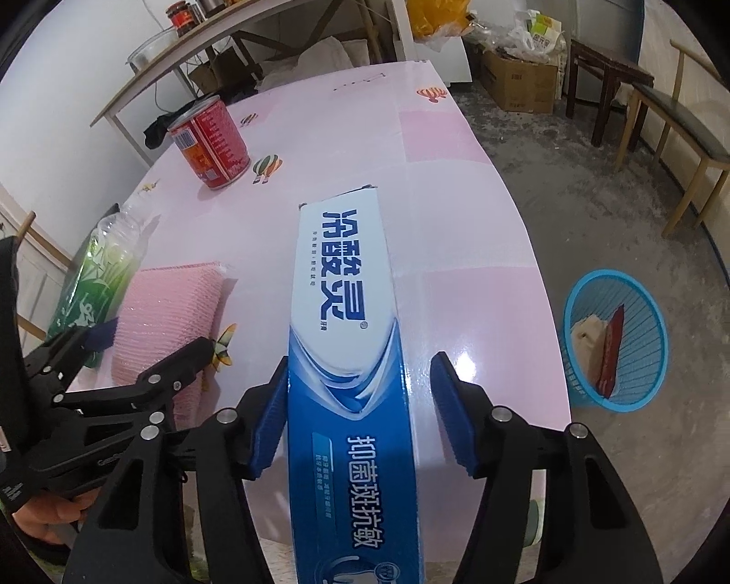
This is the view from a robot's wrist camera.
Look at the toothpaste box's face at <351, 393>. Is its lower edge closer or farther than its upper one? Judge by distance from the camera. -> Closer.
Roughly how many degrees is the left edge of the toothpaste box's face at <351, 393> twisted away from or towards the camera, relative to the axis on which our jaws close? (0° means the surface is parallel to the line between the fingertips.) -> Away by 13°.
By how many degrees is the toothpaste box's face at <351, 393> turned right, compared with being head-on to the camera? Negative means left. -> -15
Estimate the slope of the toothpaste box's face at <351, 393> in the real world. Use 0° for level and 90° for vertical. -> 3°.
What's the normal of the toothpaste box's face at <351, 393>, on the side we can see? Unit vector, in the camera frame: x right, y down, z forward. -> [-0.21, -0.52, -0.83]
